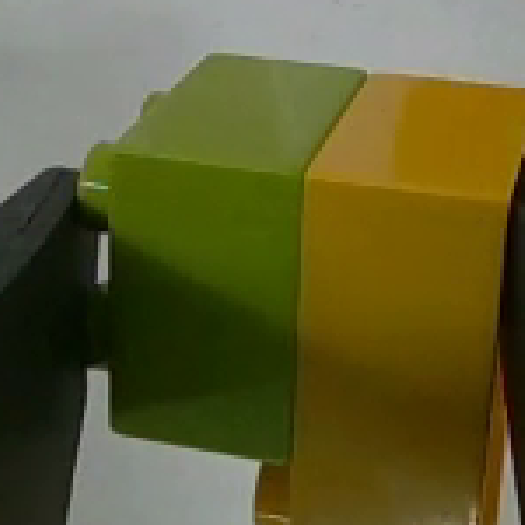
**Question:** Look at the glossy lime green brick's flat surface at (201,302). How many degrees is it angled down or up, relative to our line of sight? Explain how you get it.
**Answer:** Normal (right, down, forward): [-0.26, 0.42, -0.87]
Result: 28° down

